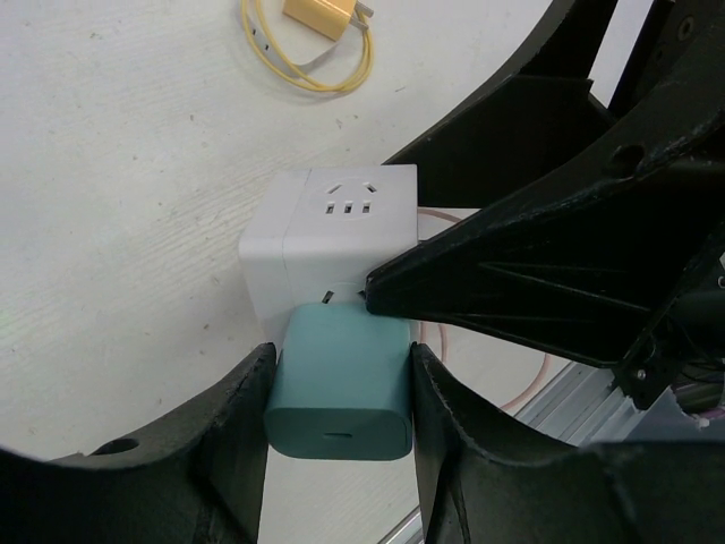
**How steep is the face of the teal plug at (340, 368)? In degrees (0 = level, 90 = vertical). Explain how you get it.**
Normal (right, down, forward): [-0.06, -0.79, -0.61]
Up: [0.38, -0.11, -0.92]
Result: 51°

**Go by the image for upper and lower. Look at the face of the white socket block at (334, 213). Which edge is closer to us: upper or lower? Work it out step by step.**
Normal (right, down, forward): [-0.11, -0.76, -0.64]
Result: lower

